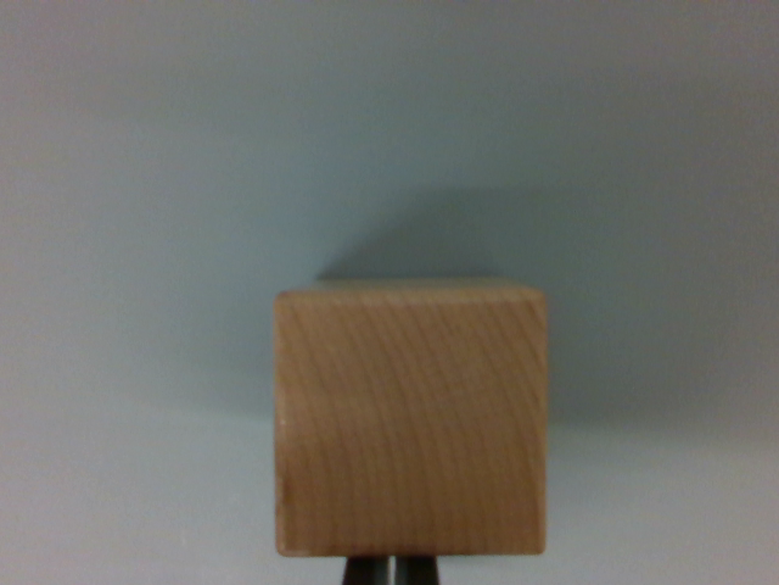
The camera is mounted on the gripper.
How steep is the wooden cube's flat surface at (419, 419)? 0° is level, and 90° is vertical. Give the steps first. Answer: Normal (right, down, forward): x=-0.02, y=0.06, z=-1.00
Up: x=-0.02, y=0.06, z=-1.00
Result: 0°
